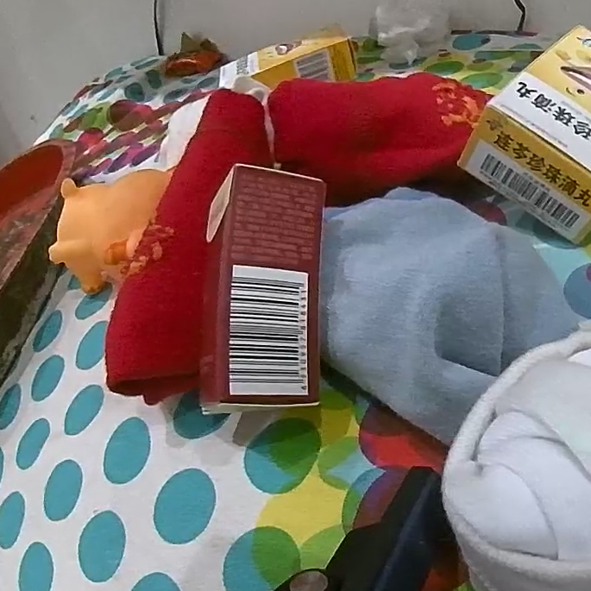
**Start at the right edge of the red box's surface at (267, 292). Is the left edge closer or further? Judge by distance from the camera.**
Closer

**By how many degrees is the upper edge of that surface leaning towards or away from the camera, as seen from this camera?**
Away by 13°

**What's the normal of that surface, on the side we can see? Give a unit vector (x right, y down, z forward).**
[0.31, -0.21, -0.93]

